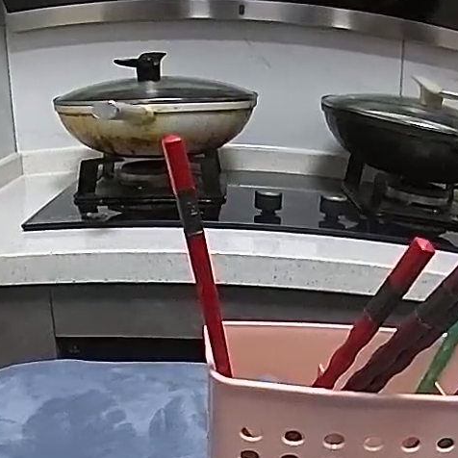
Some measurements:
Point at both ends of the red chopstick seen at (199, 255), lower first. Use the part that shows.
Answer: (225, 377) and (170, 134)
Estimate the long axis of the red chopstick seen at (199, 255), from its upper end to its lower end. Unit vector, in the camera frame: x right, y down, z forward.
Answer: x=0.16, y=0.90, z=0.40
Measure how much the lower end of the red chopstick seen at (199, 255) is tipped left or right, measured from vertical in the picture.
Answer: 13° right
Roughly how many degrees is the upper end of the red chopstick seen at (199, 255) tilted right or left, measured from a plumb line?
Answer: 11° left
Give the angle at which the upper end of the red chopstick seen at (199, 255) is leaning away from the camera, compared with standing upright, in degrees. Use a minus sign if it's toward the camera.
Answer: -7
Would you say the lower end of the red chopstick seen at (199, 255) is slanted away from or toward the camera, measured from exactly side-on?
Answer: away from the camera
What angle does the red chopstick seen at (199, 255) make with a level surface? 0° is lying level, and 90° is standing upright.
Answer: 77°
